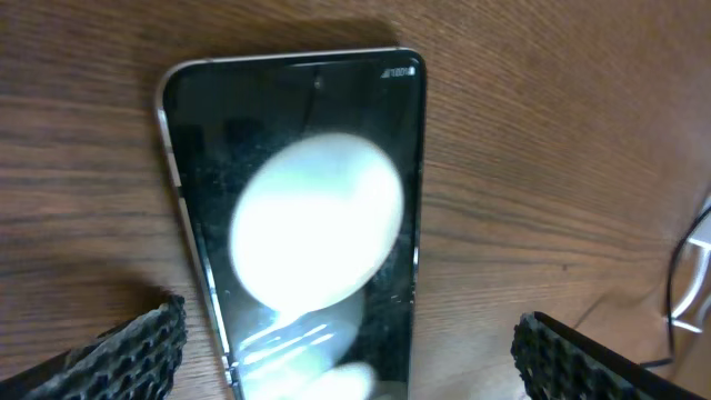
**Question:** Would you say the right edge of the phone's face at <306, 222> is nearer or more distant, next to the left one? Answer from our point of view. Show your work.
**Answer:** Normal (right, down, forward): x=0.52, y=0.33, z=-0.79
Result: more distant

